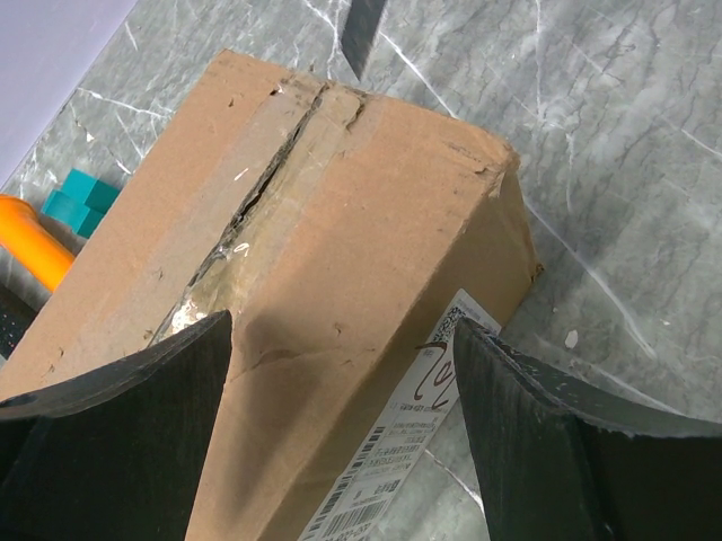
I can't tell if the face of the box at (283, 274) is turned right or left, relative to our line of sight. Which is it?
Left

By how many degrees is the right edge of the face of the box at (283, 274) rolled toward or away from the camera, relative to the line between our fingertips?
Toward the camera by 25 degrees

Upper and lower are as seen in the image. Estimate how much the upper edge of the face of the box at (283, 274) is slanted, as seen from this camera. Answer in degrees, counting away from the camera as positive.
20

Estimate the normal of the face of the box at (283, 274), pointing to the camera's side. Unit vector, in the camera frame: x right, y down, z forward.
[-0.42, -0.29, -0.86]

